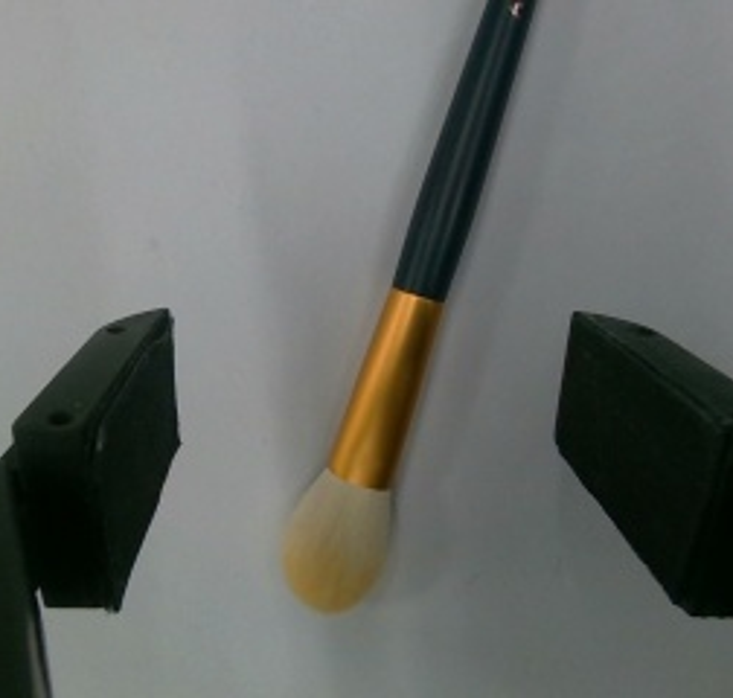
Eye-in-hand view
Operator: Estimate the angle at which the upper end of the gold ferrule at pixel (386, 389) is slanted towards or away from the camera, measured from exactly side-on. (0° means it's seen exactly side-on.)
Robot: 13° towards the camera
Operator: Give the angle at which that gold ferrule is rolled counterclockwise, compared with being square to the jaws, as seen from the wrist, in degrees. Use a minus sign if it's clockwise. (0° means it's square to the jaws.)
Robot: -18
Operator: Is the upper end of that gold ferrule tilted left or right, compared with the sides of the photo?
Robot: right
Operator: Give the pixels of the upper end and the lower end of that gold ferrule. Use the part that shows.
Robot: (419, 296) and (353, 482)
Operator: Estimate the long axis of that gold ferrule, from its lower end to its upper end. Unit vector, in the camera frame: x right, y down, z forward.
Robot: x=0.32, y=-0.93, z=-0.17
